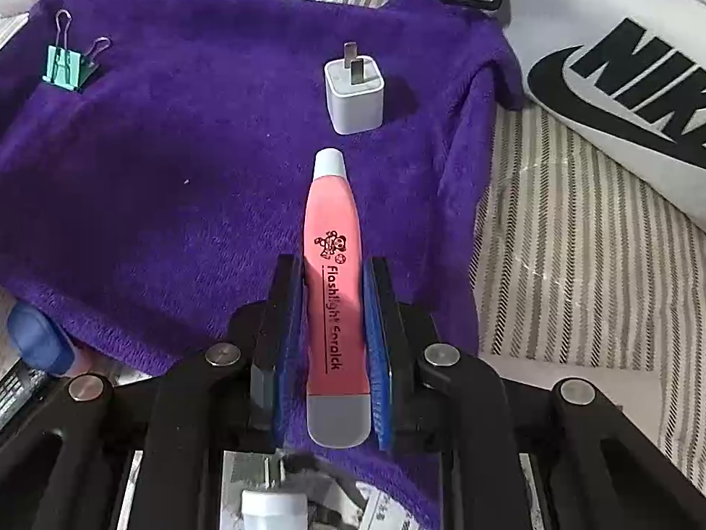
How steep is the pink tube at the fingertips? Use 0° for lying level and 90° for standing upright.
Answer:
4°
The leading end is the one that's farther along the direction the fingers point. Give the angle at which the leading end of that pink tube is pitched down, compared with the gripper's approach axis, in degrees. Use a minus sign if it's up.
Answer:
-43
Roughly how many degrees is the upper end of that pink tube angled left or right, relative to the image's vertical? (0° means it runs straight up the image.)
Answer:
2° left
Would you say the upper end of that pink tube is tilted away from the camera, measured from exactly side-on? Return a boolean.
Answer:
True
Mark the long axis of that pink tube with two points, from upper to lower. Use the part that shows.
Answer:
<328, 149> and <340, 448>
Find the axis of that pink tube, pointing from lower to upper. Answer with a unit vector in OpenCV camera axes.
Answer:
x=-0.06, y=-0.95, z=0.31
